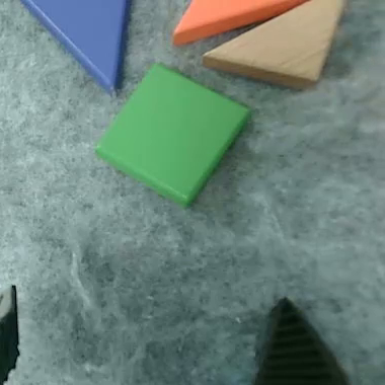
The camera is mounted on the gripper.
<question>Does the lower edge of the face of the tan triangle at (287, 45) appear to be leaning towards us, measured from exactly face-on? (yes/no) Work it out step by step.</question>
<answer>Normal (right, down, forward): [0.04, -0.25, -0.97]
Result: yes</answer>
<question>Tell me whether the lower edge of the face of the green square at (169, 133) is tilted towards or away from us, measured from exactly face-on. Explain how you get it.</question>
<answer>Normal (right, down, forward): [0.04, -0.28, -0.96]
Result: towards</answer>
